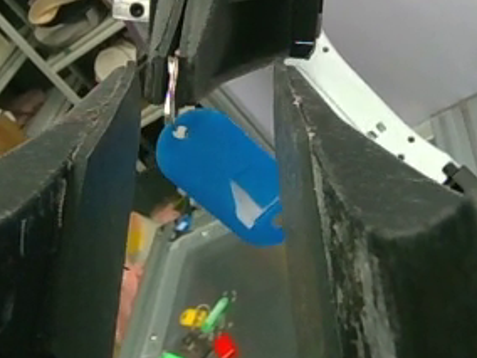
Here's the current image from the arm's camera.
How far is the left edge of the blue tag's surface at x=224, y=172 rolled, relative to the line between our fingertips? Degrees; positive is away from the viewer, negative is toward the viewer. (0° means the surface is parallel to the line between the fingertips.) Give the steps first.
Normal (right, down, forward): (0.07, 0.06, -1.00)
Line between the fingertips: (1.00, -0.01, 0.00)
Result: -4
